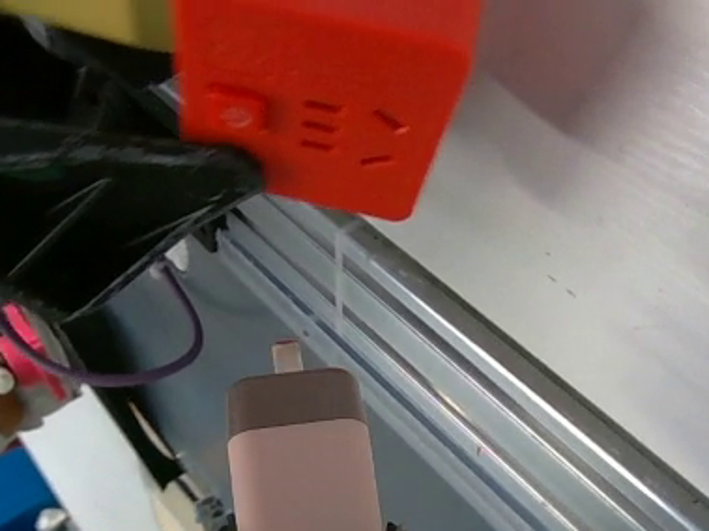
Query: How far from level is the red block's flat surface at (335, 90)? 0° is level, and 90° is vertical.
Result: 46°
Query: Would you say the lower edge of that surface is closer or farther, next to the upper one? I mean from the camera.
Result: farther
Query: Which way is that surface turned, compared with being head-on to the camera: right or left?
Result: left
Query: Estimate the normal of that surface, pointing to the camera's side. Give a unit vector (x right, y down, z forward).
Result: [-0.14, 0.82, -0.55]
